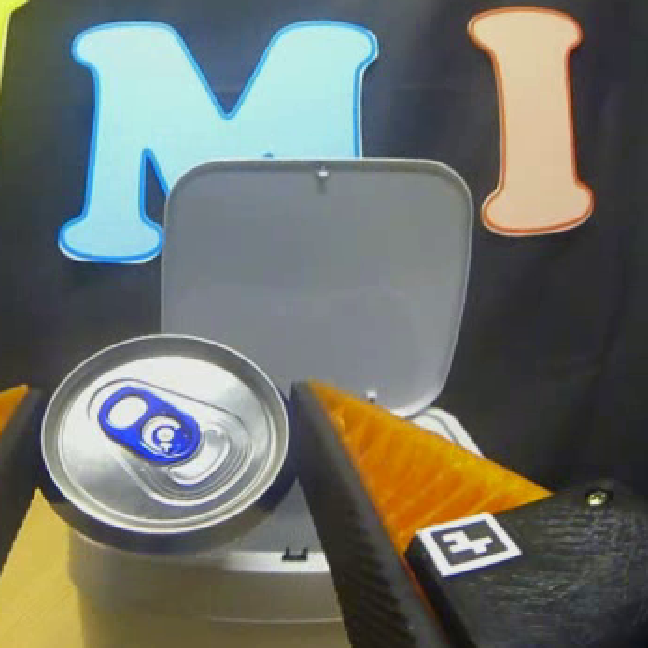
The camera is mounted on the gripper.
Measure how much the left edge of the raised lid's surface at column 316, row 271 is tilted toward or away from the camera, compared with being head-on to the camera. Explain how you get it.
Normal (right, down, forward): x=0.10, y=0.35, z=-0.93
Result: Toward the camera by 5 degrees.
